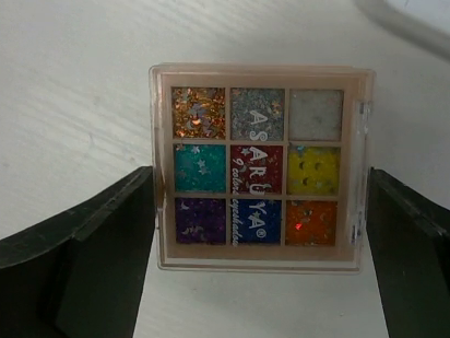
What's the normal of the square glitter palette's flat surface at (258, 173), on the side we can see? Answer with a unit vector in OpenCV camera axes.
[-0.10, 0.31, -0.95]
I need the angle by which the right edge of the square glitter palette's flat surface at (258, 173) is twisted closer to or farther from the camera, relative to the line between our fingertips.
0 deg.
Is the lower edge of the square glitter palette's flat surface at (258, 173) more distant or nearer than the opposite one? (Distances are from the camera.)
More distant.
